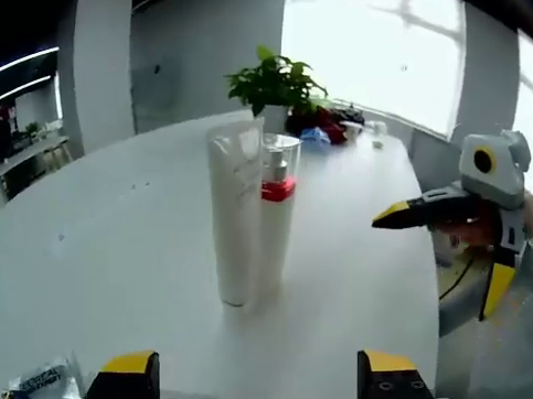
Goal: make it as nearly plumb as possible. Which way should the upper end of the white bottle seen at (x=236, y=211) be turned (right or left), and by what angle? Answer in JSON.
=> {"turn": "none", "degrees": 0}
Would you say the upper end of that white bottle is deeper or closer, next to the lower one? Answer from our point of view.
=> closer
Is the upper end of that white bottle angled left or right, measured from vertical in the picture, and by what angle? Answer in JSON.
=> {"direction": "none", "degrees": 0}
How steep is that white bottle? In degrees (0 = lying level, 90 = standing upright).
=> 88 degrees
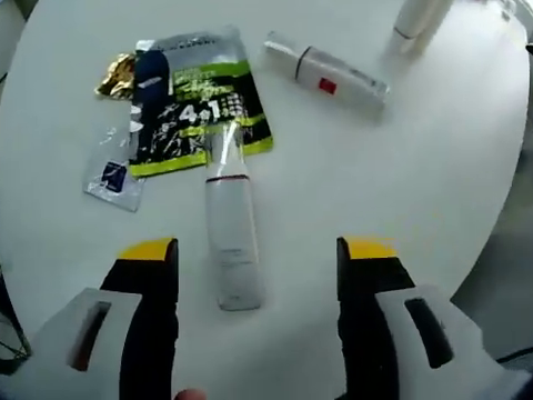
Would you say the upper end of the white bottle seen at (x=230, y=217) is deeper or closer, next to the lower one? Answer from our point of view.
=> deeper
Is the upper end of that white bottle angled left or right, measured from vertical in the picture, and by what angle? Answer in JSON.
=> {"direction": "left", "degrees": 5}
